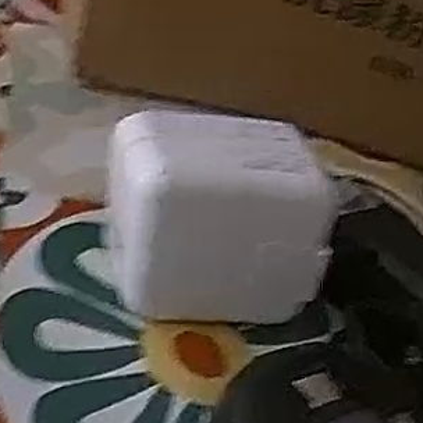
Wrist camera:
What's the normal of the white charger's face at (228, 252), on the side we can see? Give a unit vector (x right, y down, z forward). x=0.23, y=0.62, z=-0.75
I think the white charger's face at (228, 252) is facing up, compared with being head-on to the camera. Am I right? No.
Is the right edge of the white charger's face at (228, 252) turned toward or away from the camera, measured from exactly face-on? Away.
